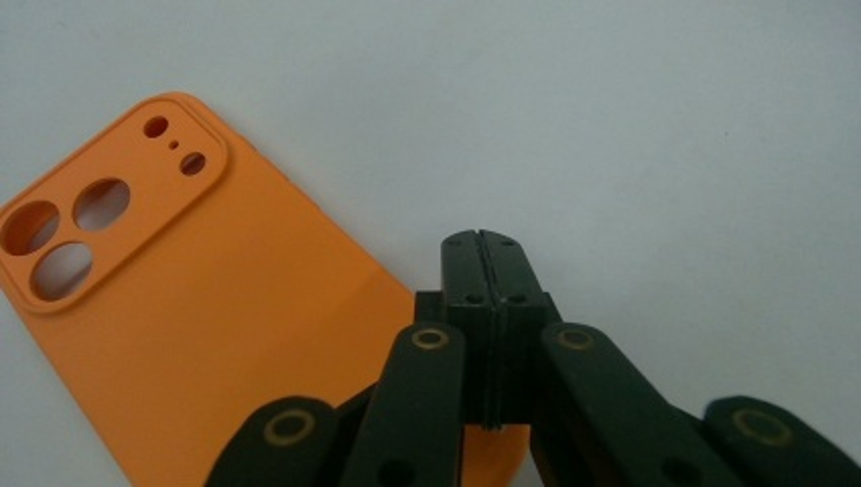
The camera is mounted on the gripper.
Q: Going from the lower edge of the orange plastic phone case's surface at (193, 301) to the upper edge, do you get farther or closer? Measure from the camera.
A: Farther
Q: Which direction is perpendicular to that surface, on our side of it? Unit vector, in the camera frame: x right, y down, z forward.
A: x=-0.05, y=-0.33, z=-0.94
